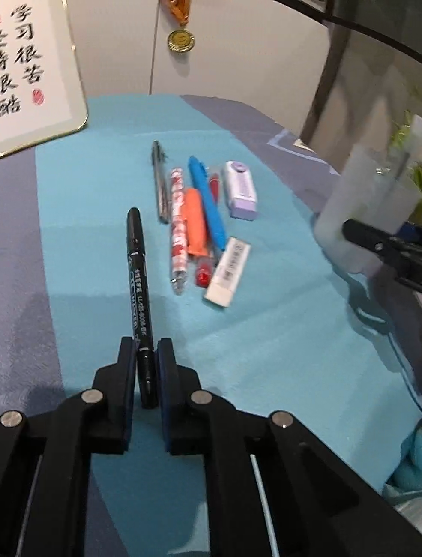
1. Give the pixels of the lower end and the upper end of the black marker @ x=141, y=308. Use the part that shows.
x=150, y=409 and x=132, y=207
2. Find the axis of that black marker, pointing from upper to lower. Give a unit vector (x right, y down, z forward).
(0.22, 0.81, -0.54)
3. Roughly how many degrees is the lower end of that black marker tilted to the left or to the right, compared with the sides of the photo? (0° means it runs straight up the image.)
5° right
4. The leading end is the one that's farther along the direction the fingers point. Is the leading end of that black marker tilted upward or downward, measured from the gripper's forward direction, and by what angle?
40° up
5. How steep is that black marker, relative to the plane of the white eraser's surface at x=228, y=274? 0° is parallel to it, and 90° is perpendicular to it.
4°
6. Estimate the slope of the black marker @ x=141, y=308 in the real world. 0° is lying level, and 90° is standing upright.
1°
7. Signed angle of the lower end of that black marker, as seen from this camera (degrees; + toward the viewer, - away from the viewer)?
34
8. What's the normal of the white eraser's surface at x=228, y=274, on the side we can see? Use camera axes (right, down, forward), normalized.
(0.29, -0.53, -0.80)
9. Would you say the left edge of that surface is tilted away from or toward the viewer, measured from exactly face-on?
toward
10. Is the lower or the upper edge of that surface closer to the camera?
lower
